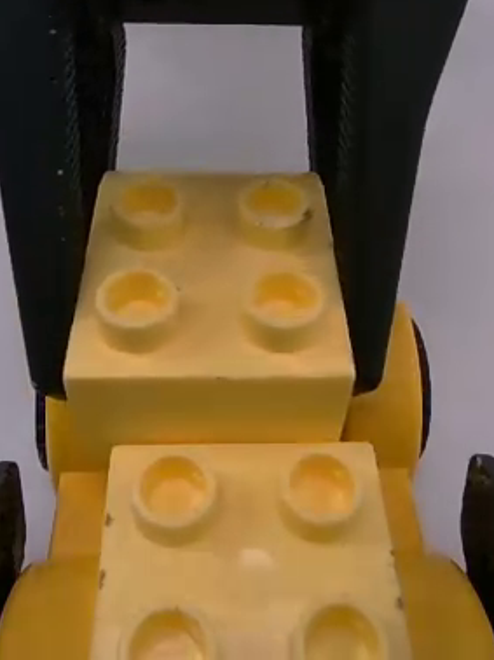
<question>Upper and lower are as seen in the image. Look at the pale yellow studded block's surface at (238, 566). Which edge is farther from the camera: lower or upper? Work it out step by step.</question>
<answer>Normal (right, down, forward): x=0.02, y=-0.60, z=-0.80
Result: Upper.</answer>
